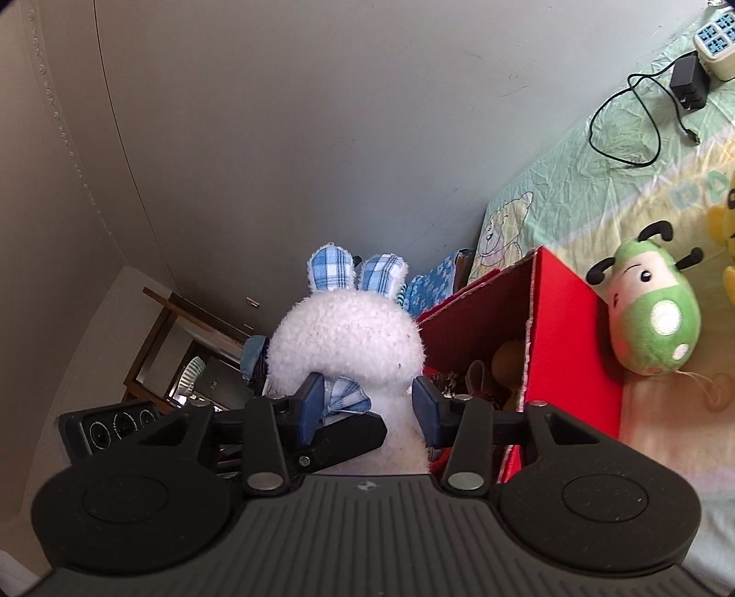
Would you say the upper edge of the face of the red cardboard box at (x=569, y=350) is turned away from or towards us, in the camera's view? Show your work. Normal (right, down, forward): (0.38, -0.34, -0.86)
Result: Away
